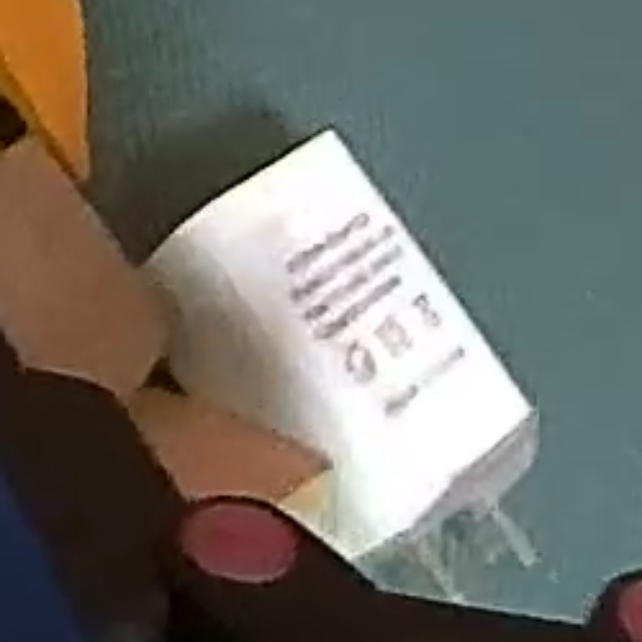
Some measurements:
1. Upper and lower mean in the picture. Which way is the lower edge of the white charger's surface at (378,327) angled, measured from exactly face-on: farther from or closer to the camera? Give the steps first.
Normal (right, down, forward): [0.54, -0.44, -0.72]
Result: closer
